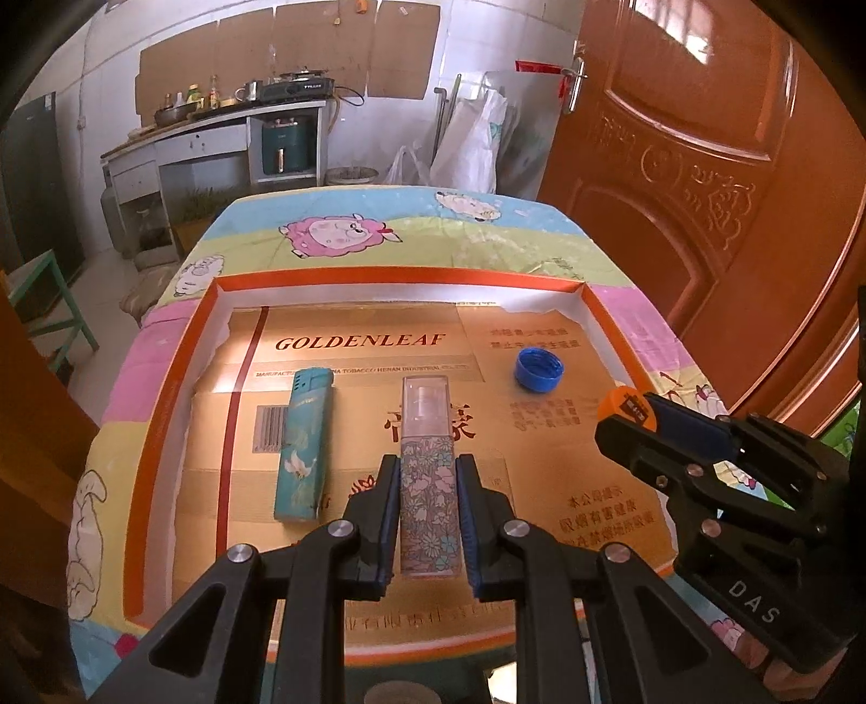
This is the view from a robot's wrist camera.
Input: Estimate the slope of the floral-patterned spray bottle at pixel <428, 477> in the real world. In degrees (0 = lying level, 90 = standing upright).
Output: 7 deg
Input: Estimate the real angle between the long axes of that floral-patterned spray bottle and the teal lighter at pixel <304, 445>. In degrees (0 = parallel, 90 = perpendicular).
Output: 2 deg
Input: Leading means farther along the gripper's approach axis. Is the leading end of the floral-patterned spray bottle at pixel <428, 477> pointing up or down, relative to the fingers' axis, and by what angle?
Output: up by 41 deg
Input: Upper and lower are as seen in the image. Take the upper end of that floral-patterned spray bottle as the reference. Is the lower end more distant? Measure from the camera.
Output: no
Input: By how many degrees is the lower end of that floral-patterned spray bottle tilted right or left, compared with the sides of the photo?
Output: right by 2 deg
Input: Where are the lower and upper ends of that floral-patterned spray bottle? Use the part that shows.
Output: <432, 578> and <424, 375>
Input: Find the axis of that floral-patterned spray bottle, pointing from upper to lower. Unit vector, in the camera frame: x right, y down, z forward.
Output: (0.04, 0.79, -0.62)
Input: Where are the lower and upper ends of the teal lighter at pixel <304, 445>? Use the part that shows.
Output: <297, 524> and <315, 365>
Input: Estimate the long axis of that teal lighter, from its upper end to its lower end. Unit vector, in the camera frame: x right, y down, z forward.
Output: (0.07, 0.78, -0.63)
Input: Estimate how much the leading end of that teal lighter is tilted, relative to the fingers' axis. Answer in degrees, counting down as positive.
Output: -40
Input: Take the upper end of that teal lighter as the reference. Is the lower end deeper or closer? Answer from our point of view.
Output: closer
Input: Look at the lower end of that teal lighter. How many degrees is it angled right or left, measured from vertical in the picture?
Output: left by 6 deg
